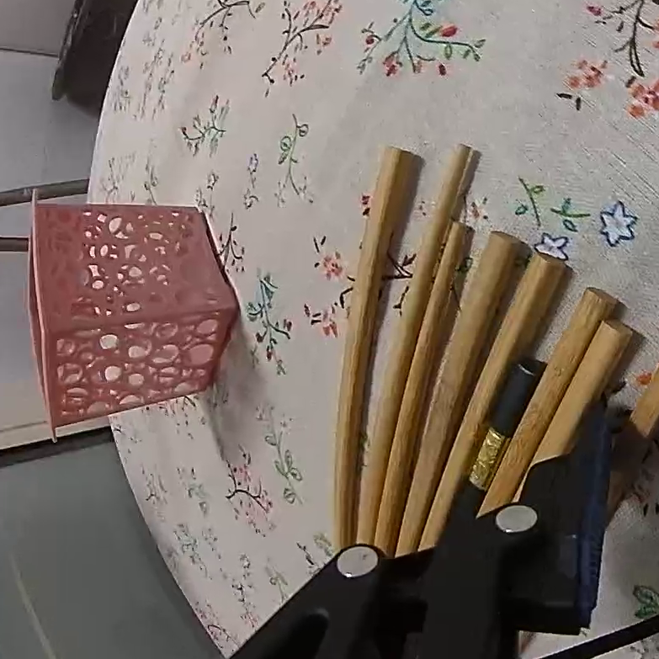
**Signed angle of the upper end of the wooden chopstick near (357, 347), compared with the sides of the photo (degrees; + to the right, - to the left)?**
8

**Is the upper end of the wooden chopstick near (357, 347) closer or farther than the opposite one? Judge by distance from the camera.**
Closer

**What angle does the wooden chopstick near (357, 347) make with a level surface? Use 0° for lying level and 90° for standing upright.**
0°

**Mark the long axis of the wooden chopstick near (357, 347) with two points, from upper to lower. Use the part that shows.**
(399, 148) and (344, 549)

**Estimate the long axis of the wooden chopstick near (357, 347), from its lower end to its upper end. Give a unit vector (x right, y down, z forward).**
x=0.14, y=-0.92, z=-0.36

